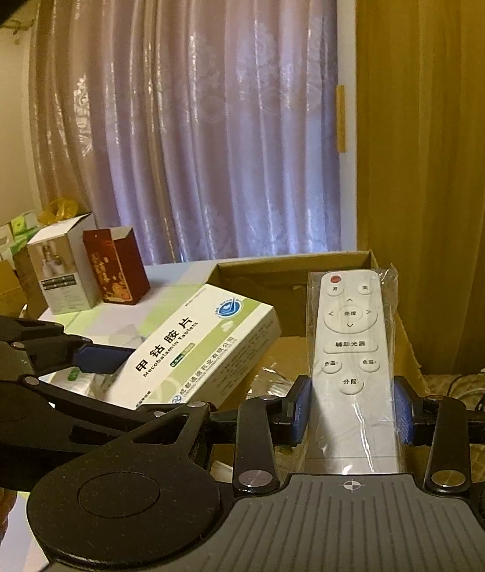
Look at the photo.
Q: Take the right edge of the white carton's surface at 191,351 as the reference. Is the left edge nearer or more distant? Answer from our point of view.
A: more distant
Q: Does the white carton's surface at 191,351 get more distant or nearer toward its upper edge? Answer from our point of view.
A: more distant
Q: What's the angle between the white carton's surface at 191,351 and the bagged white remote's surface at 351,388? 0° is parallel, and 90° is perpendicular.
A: 1 degree
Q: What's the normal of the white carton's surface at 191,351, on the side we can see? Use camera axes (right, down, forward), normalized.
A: [-0.31, -0.77, -0.56]
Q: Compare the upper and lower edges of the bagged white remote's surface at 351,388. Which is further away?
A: the upper edge
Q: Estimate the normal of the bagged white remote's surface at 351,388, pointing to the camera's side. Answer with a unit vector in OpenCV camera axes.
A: [-0.30, -0.76, -0.58]
